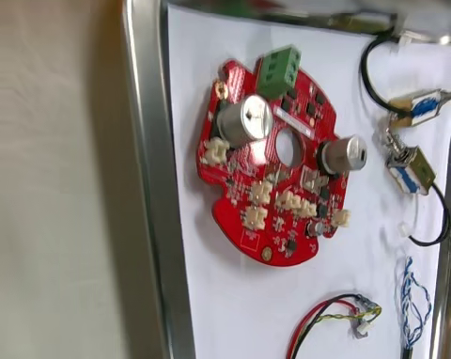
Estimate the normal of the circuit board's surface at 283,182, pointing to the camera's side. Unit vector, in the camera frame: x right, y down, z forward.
x=0.59, y=0.00, z=-0.81
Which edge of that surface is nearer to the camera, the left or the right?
The left edge
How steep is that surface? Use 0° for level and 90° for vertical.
3 deg
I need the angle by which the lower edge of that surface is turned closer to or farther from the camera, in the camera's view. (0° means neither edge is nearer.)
Farther from the camera by 2 deg
